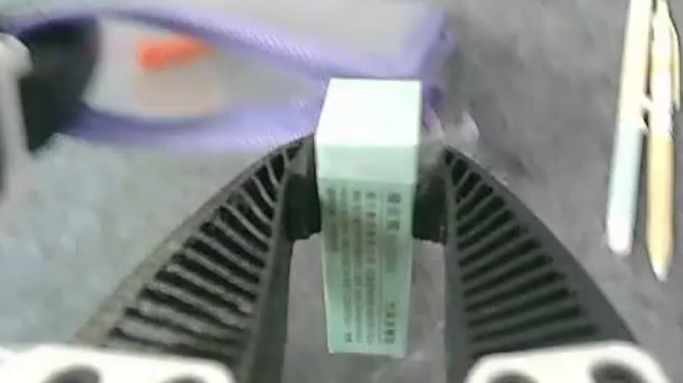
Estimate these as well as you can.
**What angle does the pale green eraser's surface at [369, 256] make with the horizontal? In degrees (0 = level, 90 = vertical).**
58 deg

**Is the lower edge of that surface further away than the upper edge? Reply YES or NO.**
YES

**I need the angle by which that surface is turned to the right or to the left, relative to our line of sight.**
to the left by 8 deg

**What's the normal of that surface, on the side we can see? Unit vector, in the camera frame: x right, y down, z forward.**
x=-0.12, y=0.70, z=-0.70

